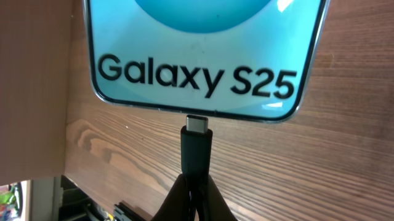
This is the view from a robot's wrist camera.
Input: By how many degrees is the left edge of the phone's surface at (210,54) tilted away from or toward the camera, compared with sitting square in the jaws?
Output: 9 deg away
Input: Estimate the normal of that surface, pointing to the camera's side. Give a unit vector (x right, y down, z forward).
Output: [-0.15, 0.27, -0.95]
